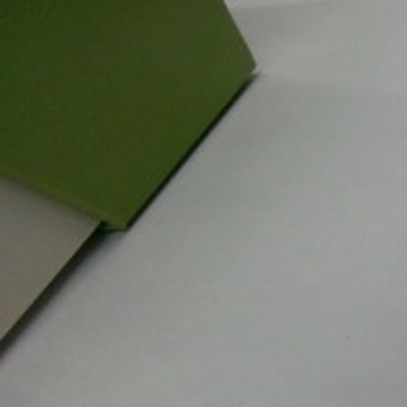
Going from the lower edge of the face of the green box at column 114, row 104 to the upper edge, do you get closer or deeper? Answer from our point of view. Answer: deeper
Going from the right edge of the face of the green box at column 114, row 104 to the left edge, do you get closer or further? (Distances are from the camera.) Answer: closer
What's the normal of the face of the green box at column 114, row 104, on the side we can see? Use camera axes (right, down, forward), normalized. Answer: [0.77, -0.08, -0.64]
